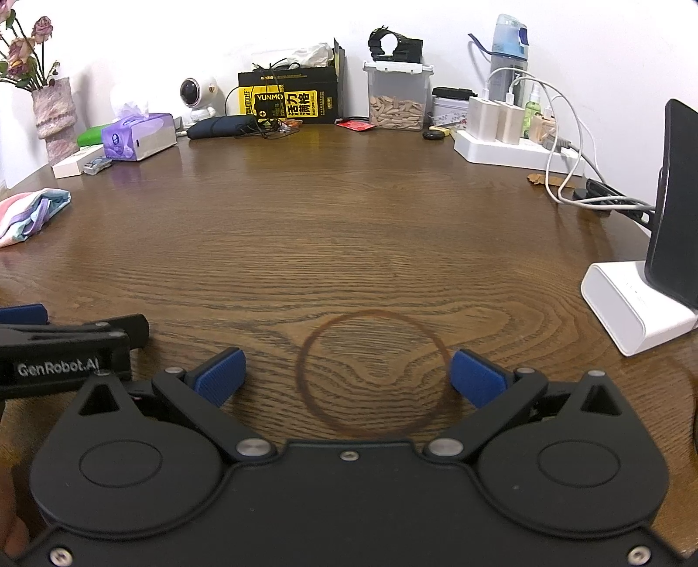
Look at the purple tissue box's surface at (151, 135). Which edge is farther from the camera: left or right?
Right.
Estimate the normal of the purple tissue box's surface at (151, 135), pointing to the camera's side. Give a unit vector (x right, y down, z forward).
(0.91, 0.22, -0.36)
